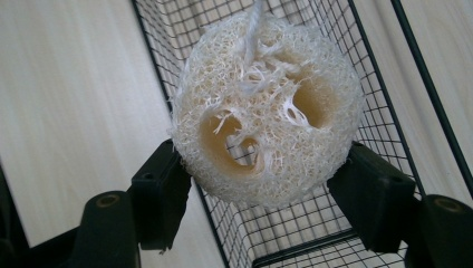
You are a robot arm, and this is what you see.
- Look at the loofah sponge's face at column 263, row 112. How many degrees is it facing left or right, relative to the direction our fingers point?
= 3° left.
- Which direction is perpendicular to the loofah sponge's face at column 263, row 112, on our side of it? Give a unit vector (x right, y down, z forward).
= (-0.04, 0.06, -1.00)
